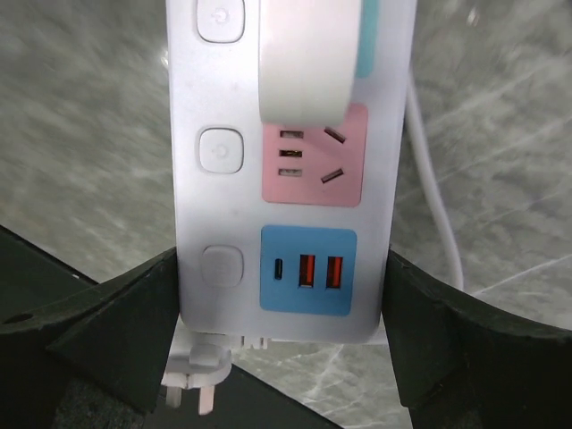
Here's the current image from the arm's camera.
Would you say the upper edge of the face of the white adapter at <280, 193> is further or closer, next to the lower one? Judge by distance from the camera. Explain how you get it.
Normal (right, down, forward): x=-0.11, y=0.24, z=-0.96
Result: Closer

